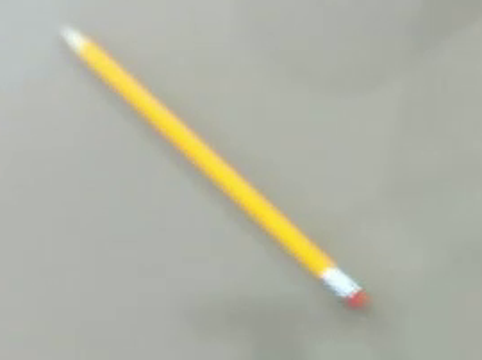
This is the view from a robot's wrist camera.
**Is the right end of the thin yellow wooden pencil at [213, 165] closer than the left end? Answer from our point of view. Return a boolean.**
True

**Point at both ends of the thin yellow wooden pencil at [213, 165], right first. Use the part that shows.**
[362, 305] and [63, 29]

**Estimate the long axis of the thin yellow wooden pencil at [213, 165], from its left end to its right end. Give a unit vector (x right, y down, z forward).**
x=0.71, y=0.66, z=-0.26

